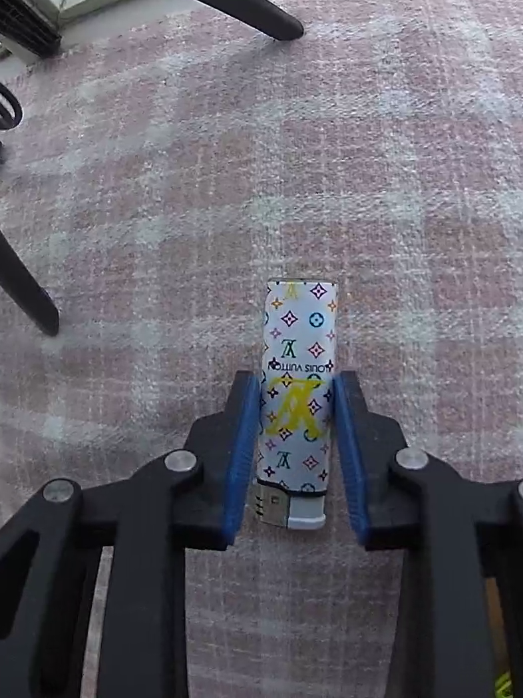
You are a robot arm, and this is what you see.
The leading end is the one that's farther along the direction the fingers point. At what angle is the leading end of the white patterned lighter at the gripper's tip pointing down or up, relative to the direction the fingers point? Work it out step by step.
Ends: upper column 300, row 278; lower column 291, row 530
Axis, lower to upper (right, down, forward): [0.05, -1.00, 0.05]
Fingers: [0.08, -0.42, 0.90]
Result: up by 62 deg

